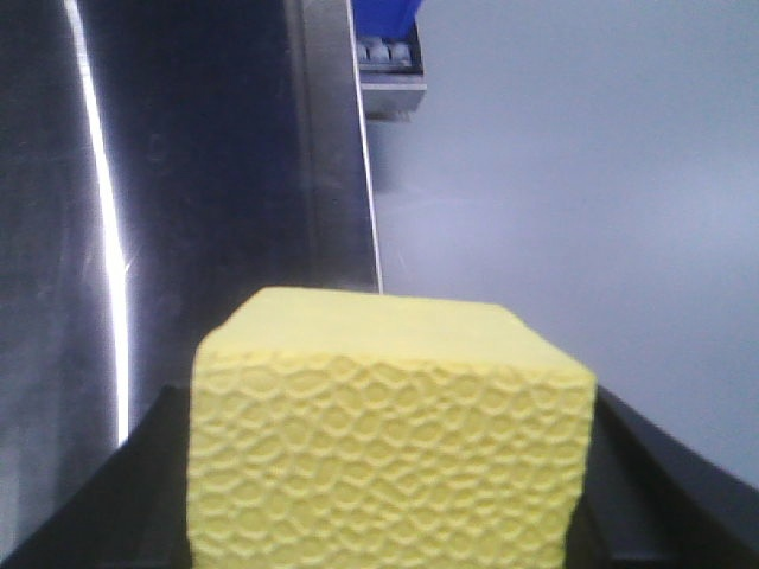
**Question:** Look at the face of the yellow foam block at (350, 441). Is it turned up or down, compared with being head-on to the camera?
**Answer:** down

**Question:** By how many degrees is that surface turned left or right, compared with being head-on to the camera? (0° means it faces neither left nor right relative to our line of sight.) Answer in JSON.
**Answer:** {"direction": "right", "degrees": 3}

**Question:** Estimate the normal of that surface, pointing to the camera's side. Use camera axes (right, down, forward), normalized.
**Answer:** x=0.10, y=0.21, z=-0.97

